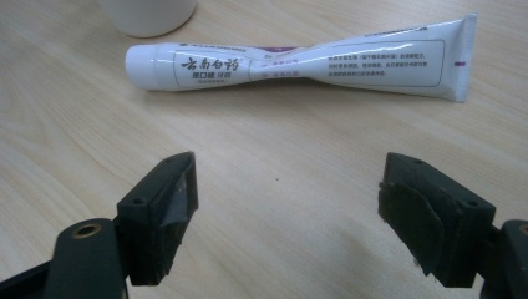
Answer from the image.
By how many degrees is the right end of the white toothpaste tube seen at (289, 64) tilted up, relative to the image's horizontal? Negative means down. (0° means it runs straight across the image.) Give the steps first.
Ends: right (473, 60); left (126, 68)
Result: 1

